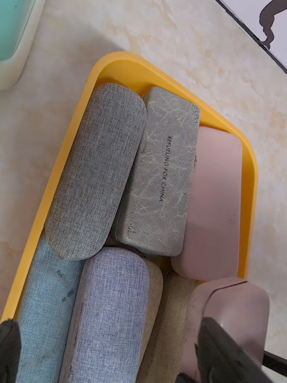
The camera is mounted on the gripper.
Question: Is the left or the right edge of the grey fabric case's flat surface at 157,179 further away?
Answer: The right edge

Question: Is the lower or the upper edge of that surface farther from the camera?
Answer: The upper edge

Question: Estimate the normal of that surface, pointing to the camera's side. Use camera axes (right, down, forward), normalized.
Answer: (0.48, -0.16, -0.86)

